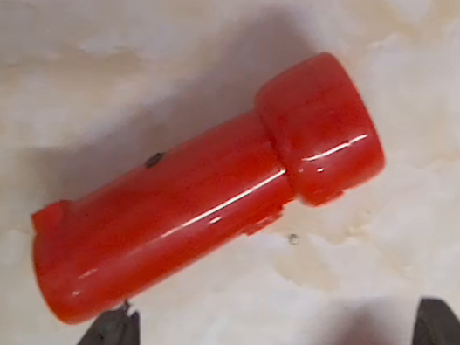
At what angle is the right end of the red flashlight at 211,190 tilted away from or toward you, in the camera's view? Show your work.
Ends: right 364,106; left 39,285
Axis, left to right (right, down, forward): x=0.89, y=-0.44, z=-0.10
Result: 9° toward

